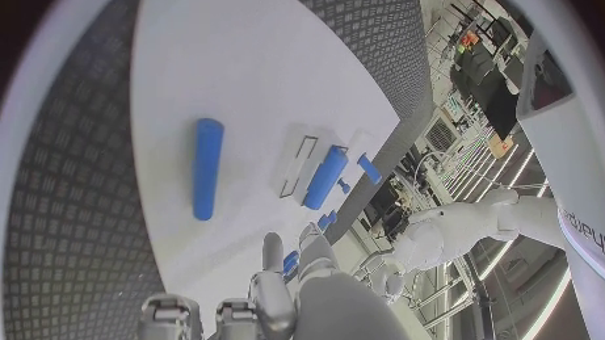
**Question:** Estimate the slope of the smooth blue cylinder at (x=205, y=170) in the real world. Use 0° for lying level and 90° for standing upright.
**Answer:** 5 degrees

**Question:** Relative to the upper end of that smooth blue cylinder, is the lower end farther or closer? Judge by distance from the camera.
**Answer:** farther

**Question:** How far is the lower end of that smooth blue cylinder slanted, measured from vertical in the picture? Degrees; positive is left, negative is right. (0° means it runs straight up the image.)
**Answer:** 6

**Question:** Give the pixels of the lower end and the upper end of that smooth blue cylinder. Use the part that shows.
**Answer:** (x=202, y=219) and (x=213, y=119)

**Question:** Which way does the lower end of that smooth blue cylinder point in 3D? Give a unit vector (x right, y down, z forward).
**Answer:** x=-0.42, y=0.84, z=0.33

